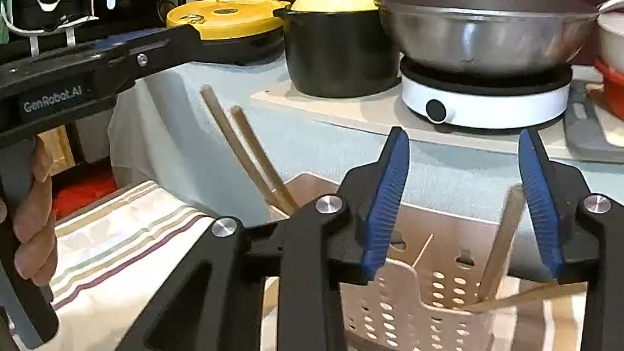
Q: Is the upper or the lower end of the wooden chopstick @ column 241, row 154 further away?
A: the lower end
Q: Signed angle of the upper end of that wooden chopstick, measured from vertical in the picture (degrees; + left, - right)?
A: 32
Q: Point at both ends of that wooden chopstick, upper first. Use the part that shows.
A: column 203, row 85 and column 285, row 218
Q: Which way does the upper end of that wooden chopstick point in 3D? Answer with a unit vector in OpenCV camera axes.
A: x=-0.43, y=-0.73, z=-0.53
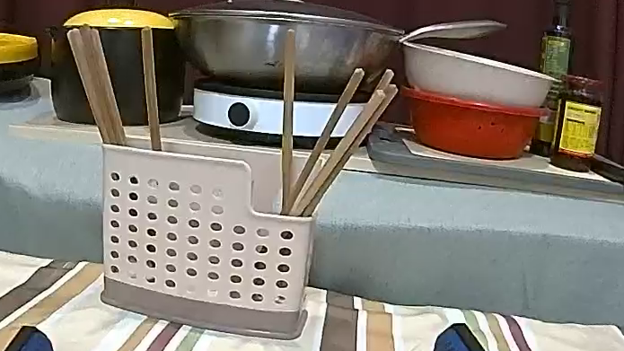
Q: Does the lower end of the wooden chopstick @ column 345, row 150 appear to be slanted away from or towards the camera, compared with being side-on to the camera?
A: away from the camera
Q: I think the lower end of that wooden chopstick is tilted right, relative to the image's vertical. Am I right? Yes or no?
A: no
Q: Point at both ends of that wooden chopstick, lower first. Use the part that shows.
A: column 297, row 216 and column 392, row 84
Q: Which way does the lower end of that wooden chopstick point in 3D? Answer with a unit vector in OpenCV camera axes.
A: x=-0.46, y=0.65, z=0.61
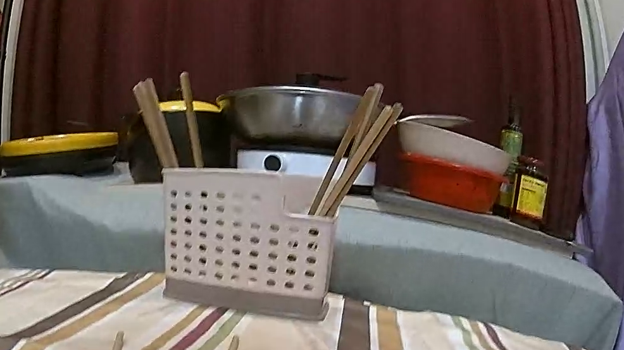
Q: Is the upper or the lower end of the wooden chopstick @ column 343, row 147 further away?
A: the lower end
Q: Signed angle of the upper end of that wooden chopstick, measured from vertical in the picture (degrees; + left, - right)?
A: -27
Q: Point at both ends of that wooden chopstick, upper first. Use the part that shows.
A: column 376, row 81 and column 309, row 214
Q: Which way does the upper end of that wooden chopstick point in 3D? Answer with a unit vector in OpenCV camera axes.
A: x=0.37, y=-0.80, z=-0.47
